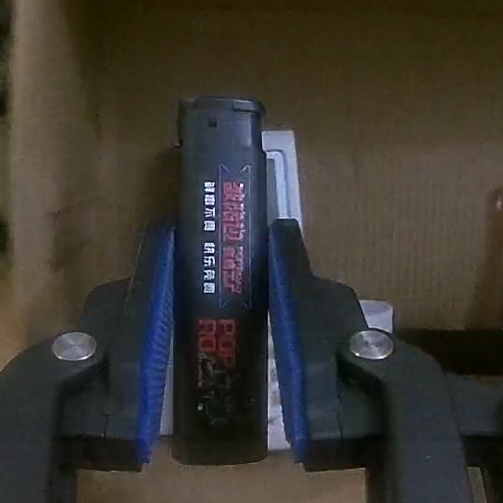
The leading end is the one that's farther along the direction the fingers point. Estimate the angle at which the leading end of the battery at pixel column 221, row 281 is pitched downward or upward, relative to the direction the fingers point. Upward by 54°.
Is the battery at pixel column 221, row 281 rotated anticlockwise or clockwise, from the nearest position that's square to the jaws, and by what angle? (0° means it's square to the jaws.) Clockwise by 1°.
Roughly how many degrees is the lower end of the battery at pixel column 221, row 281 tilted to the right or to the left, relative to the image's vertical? To the left by 1°.
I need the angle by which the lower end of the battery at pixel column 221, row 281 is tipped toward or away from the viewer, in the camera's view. Toward the viewer by 1°.
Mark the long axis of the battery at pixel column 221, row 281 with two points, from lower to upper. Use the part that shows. column 218, row 464 and column 224, row 96
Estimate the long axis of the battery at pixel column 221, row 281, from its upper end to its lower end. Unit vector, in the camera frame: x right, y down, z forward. [-0.01, 1.00, -0.06]
